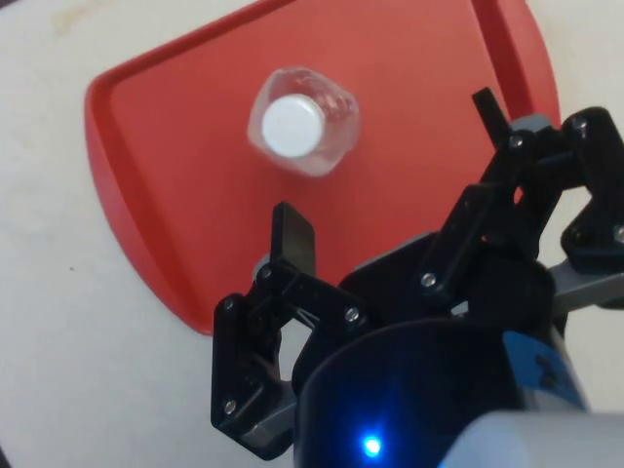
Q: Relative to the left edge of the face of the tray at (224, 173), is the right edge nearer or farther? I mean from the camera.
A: Nearer
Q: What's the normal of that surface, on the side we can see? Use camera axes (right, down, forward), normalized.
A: [-0.09, 0.21, -0.97]
